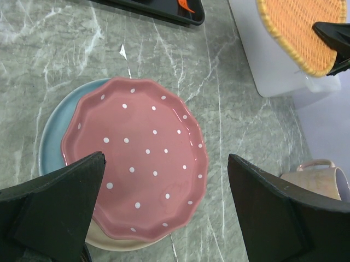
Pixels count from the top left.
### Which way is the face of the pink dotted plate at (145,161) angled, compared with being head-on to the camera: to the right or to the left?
Right.

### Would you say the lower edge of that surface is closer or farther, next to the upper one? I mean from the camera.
Closer.

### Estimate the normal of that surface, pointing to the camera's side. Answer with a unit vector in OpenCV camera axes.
(0.62, -0.25, -0.74)

